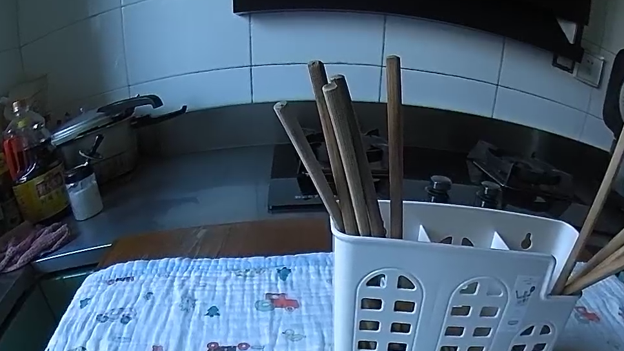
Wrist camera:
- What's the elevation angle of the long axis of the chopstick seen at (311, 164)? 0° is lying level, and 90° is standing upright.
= 62 degrees
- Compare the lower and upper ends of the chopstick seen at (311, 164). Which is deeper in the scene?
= The lower end
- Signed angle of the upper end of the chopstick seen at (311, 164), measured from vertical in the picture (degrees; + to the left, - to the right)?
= 27
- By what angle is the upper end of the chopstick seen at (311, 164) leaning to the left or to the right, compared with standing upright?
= 22 degrees to the left
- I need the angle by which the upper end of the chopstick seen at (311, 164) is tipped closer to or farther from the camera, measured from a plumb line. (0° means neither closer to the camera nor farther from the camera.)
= 20 degrees closer to the camera
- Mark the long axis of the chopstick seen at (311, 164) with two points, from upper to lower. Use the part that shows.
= (278, 102) and (343, 229)
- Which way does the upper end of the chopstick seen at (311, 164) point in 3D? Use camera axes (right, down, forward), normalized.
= x=-0.36, y=-0.74, z=-0.57
